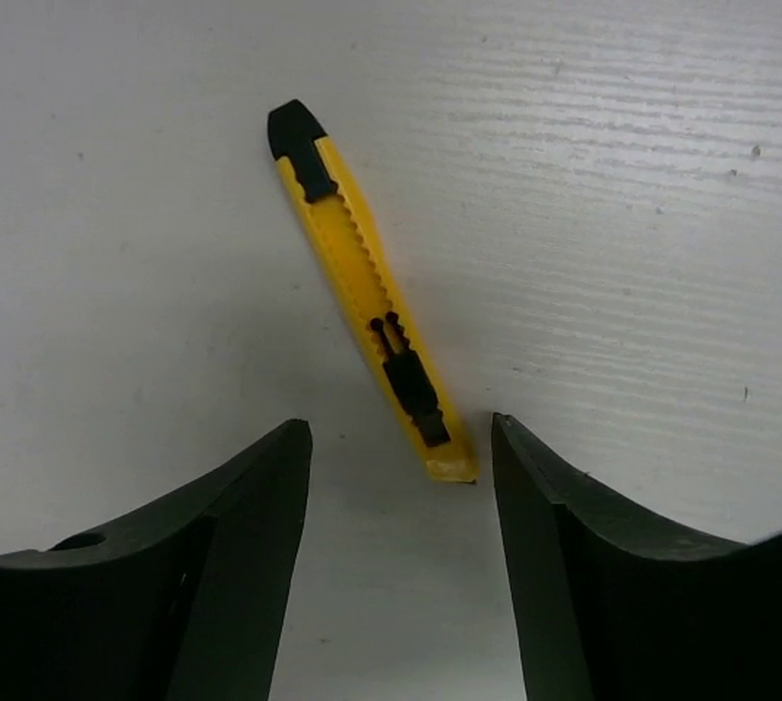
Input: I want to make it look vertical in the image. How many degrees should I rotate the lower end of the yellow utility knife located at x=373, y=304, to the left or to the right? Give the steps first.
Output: Ends: lower x=459, y=488; upper x=281, y=106
Result: Turn it to the left by 25 degrees
